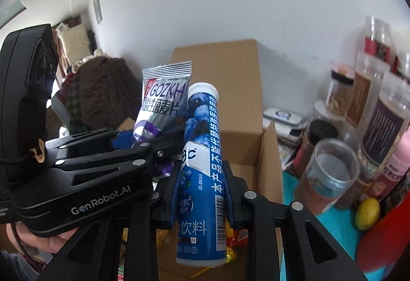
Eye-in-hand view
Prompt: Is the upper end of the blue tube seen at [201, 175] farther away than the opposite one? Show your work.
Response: Ends: upper [201, 82]; lower [201, 266]
Axis, lower to upper (right, down, forward): (-0.01, -0.84, 0.54)
Result: yes

